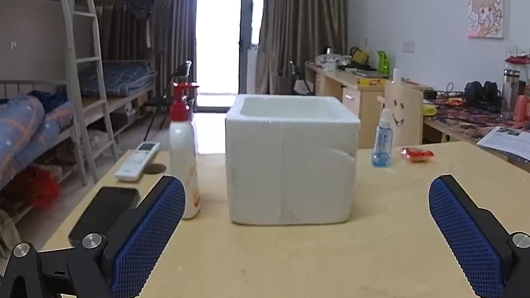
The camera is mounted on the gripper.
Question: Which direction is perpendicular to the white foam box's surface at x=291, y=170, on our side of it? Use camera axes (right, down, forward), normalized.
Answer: (0.00, 0.36, -0.93)

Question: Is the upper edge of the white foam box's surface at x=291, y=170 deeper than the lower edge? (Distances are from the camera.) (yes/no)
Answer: no

